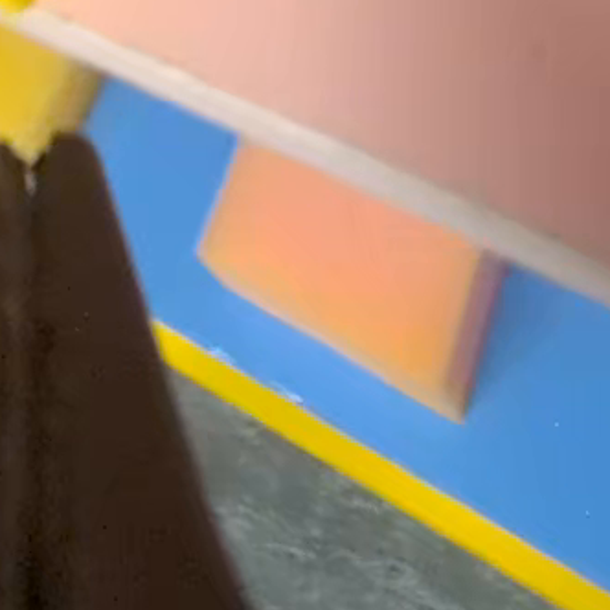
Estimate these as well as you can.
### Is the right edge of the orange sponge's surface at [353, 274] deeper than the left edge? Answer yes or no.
No.

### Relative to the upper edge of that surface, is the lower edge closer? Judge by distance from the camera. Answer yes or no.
Yes.

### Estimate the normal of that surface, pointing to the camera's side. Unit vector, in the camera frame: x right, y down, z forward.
[-0.27, -0.23, -0.93]

